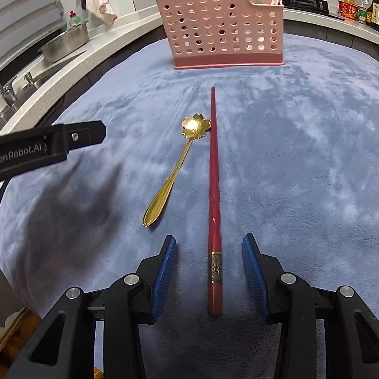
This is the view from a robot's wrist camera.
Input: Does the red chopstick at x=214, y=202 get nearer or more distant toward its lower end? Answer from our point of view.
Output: nearer
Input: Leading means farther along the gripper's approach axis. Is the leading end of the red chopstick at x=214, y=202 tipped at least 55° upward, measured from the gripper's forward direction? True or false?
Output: false
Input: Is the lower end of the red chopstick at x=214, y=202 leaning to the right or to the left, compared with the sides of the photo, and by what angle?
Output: right by 1°
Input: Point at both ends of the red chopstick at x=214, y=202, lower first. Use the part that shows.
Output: x=215, y=316 and x=212, y=87
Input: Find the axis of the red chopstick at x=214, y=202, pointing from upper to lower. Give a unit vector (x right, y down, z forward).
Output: [-0.06, 0.83, -0.55]
